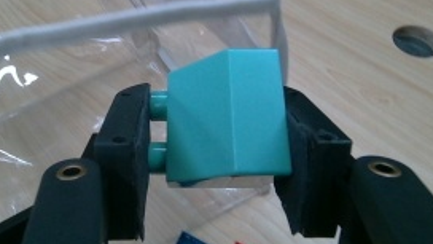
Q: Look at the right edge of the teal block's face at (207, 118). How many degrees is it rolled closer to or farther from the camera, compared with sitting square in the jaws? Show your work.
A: Normal (right, down, forward): x=-0.54, y=-0.18, z=-0.82
Line between the fingertips: x=0.99, y=0.00, z=0.12
Result: closer by 39 deg
